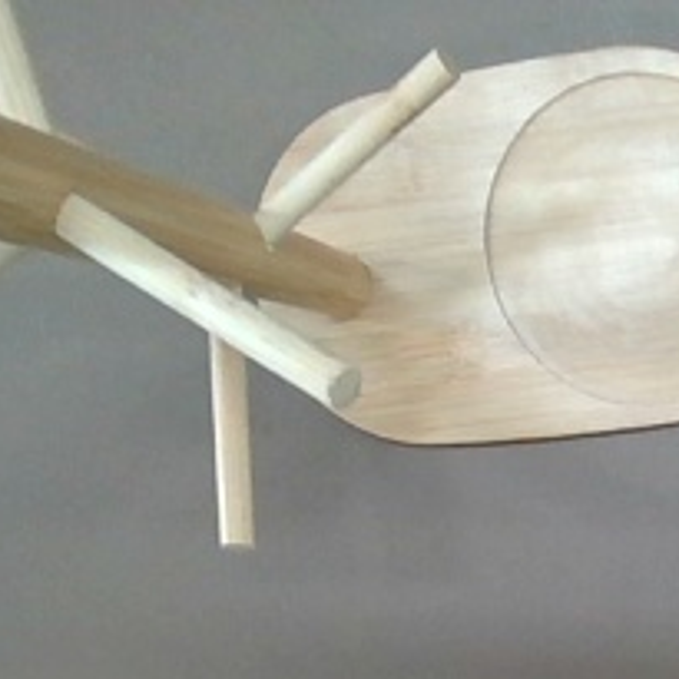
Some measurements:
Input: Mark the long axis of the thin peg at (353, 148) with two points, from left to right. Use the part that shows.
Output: (260, 232) and (448, 62)
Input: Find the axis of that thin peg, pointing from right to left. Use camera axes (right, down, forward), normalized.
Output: x=-0.70, y=0.58, z=0.42
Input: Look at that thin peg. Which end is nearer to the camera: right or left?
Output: right
